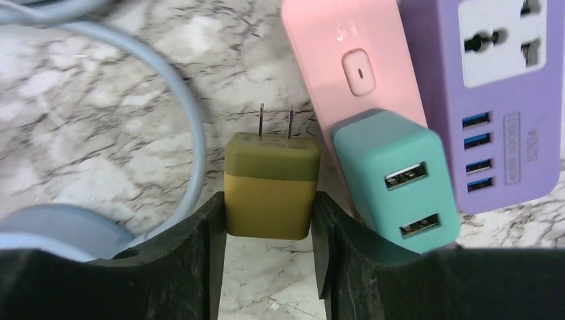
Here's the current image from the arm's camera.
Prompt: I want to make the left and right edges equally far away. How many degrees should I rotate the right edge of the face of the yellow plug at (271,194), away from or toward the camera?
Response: Turn it 3 degrees away from the camera

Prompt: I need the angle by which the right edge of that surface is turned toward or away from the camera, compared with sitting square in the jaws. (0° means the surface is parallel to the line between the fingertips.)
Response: 1 degree toward the camera

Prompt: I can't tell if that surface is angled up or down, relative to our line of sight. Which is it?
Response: Down

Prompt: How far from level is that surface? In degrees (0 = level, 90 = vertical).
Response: 2 degrees

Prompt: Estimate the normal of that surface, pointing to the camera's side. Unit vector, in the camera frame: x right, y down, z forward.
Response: [-0.01, 0.32, -0.95]

